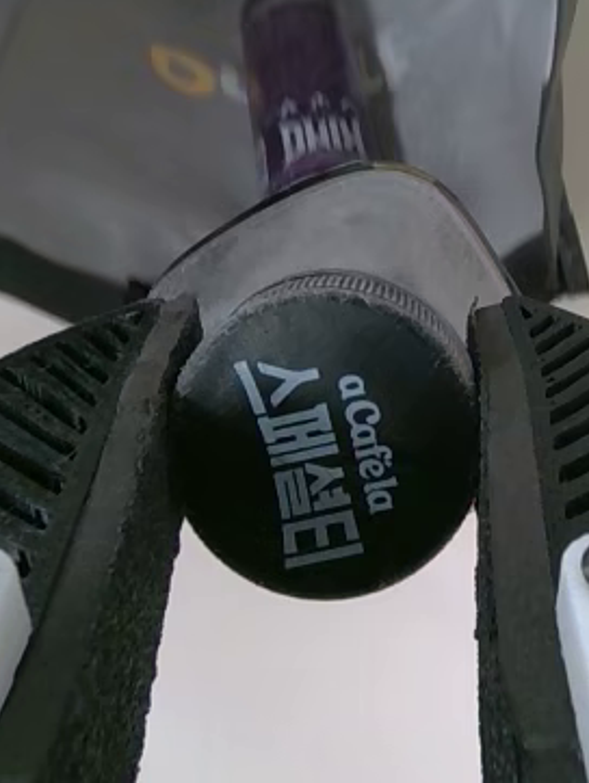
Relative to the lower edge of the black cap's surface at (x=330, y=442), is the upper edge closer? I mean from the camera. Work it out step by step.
Normal (right, down, forward): x=-0.13, y=0.31, z=-0.94
Result: yes
